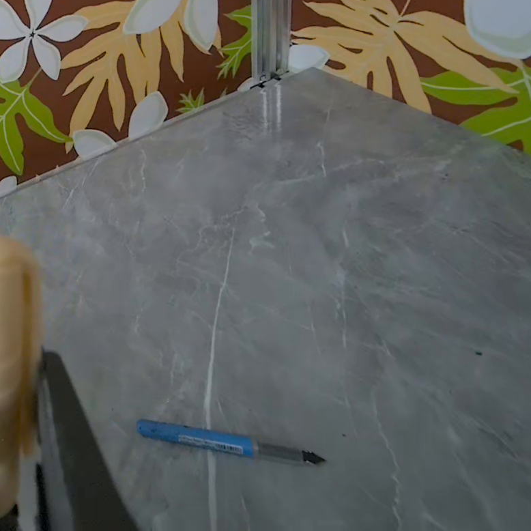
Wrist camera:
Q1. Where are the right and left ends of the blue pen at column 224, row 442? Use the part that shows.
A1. column 324, row 461 and column 137, row 426

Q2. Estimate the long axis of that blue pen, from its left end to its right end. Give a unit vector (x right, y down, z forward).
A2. [0.99, -0.02, 0.13]

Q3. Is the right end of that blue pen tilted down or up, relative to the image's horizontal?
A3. down

